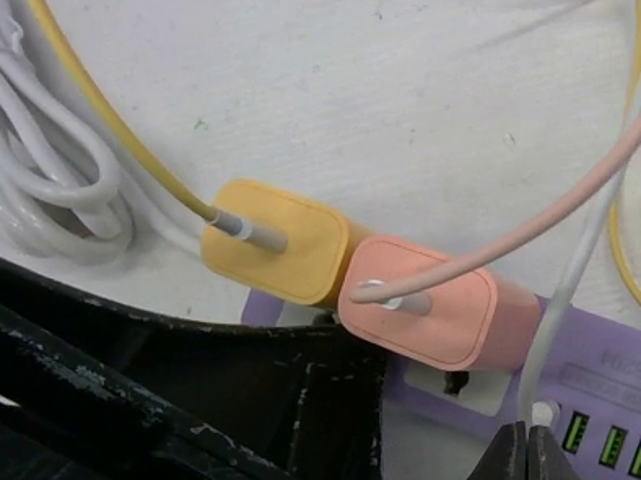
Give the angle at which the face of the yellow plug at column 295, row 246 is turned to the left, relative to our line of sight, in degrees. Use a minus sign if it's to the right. 31
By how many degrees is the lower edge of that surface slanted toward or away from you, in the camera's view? Toward by 12°.
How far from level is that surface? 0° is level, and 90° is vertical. 2°.
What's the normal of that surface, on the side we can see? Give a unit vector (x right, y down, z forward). [-0.48, -0.19, -0.86]
